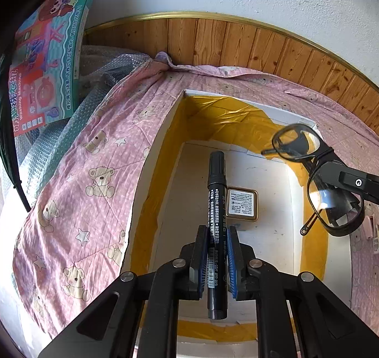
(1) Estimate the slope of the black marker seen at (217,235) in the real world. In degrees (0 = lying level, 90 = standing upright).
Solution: 0°
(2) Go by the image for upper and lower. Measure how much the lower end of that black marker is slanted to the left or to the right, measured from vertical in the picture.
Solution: 0°
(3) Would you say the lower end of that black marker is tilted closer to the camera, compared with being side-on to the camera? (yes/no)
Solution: Yes
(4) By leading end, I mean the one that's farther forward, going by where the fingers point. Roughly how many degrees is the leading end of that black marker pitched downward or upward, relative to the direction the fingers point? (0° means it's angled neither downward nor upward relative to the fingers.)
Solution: Up by 48°
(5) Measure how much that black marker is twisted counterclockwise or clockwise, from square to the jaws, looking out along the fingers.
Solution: 0°
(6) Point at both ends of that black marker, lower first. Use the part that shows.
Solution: (217,319) and (217,150)
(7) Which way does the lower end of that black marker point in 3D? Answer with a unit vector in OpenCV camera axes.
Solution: [-0.08, 0.87, -0.48]
